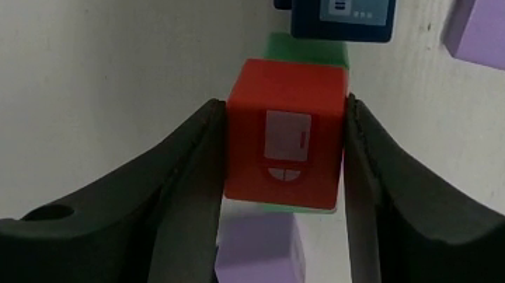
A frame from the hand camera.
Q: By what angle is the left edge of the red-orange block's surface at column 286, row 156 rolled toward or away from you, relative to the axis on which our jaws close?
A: 3 degrees away
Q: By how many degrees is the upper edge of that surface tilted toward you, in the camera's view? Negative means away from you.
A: 32
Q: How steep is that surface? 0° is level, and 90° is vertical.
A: 3 degrees
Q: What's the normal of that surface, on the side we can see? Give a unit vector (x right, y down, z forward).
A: (-0.15, 0.51, -0.85)
